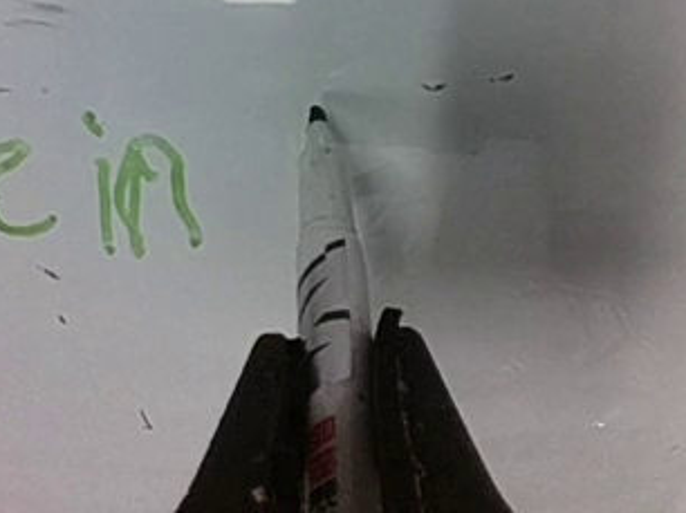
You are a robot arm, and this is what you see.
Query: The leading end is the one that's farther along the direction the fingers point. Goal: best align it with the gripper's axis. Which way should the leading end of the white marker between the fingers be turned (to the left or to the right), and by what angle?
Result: Turn it 3 degrees to the right.
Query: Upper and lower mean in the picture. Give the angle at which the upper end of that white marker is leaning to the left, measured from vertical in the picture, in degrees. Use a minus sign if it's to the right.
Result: 4
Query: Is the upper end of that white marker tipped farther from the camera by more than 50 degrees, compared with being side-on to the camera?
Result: Yes.
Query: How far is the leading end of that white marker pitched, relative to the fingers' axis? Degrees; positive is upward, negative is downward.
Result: -14
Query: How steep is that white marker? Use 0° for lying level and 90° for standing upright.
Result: 34 degrees.
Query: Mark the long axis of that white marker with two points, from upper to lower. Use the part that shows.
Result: 318,106 and 350,512
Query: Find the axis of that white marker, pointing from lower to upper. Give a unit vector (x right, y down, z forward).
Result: (-0.06, -0.55, 0.83)
